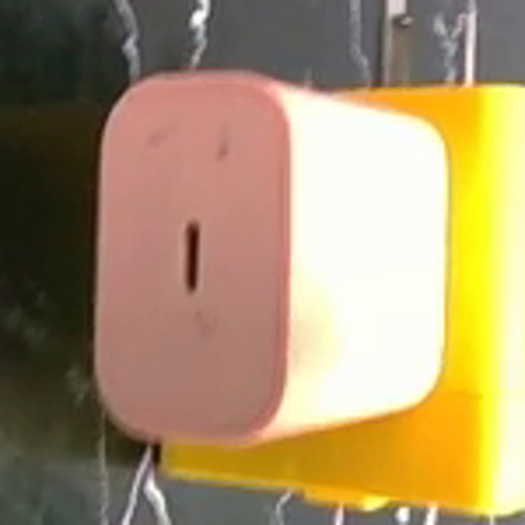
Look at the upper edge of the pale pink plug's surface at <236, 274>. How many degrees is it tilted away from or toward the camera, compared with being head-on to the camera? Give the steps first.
Normal (right, down, forward): [-0.50, -0.01, -0.87]
Result: 0°
